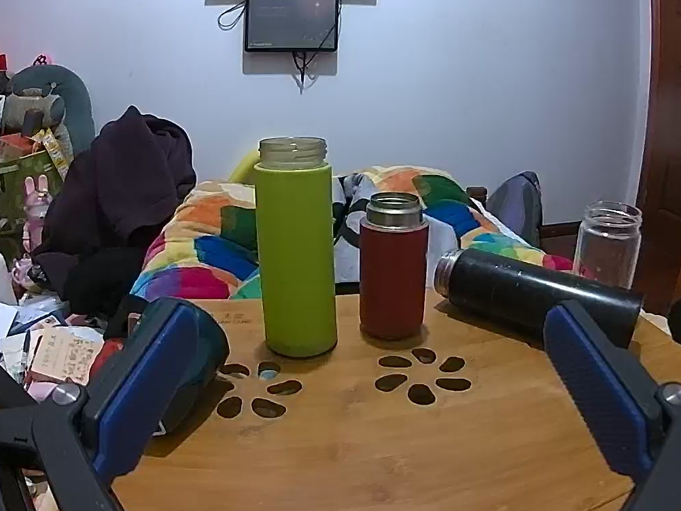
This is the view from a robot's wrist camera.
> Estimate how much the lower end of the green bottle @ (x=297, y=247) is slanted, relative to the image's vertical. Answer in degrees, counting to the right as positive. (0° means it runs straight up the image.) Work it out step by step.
Ends: lower (x=301, y=357); upper (x=296, y=137)
Result: 1
